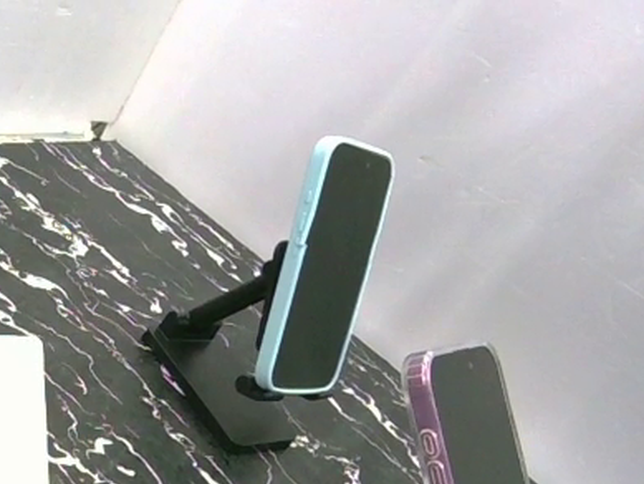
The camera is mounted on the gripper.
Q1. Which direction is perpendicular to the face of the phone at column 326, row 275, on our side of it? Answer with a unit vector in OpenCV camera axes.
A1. [0.80, 0.16, -0.58]

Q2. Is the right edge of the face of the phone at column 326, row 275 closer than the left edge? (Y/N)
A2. N

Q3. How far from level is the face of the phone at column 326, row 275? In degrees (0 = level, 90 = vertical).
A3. 61 degrees.

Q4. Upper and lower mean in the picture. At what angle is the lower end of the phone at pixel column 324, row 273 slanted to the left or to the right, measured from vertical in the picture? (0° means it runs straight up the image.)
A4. Left by 17 degrees.

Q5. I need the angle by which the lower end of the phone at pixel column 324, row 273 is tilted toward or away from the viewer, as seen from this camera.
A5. Toward by 1 degree.

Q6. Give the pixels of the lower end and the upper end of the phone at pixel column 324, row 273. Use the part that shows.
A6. column 287, row 395 and column 364, row 141

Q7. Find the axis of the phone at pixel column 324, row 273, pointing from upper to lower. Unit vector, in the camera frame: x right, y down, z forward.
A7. [-0.24, 0.97, -0.05]

